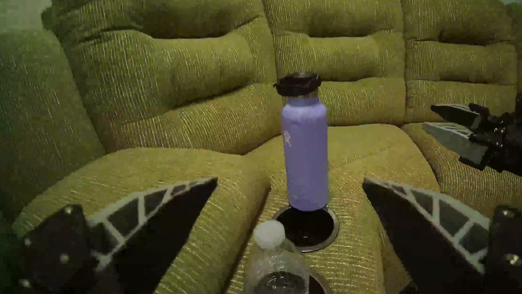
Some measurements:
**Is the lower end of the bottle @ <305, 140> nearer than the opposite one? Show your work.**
Ends: lower <309, 211>; upper <300, 72>
Axis, upper to lower (right, down, forward): x=0.12, y=0.91, z=0.39
Result: no

